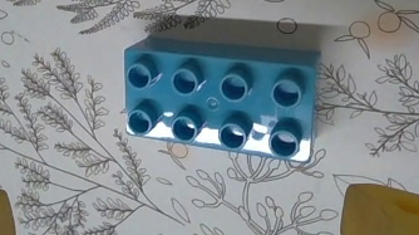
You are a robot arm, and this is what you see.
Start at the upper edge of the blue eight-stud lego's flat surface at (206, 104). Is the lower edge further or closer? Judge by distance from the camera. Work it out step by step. Normal (right, down, forward): x=-0.29, y=0.35, z=-0.89
Result: further
